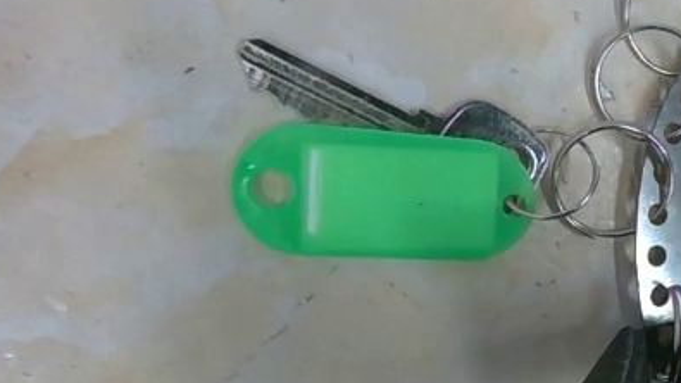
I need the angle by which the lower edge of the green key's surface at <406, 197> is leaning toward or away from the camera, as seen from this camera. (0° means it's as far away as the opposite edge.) away from the camera by 3 deg
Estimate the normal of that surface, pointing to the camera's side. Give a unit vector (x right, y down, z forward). x=-0.02, y=0.04, z=-1.00
